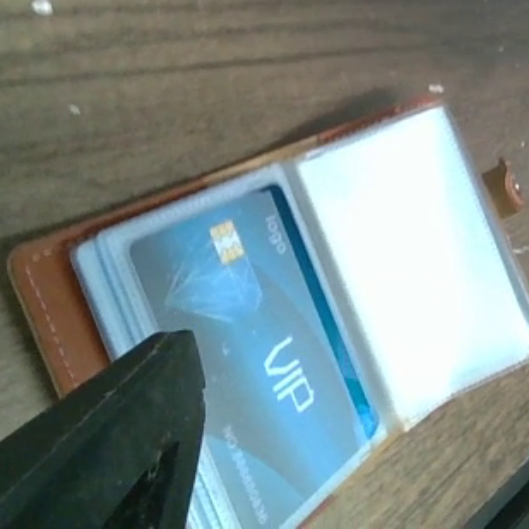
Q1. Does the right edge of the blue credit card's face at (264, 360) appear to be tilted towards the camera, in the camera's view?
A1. Nope

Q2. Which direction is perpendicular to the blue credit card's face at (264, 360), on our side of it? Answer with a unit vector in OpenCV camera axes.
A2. x=0.56, y=-0.12, z=-0.82

